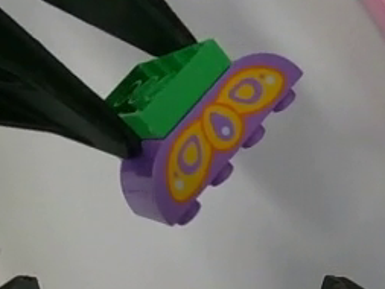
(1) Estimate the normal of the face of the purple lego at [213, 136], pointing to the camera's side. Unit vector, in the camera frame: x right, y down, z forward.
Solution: x=0.39, y=0.00, z=-0.92
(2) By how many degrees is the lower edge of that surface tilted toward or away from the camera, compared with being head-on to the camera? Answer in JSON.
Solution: {"direction": "none", "degrees": 0}
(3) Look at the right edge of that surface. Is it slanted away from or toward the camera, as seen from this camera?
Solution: away
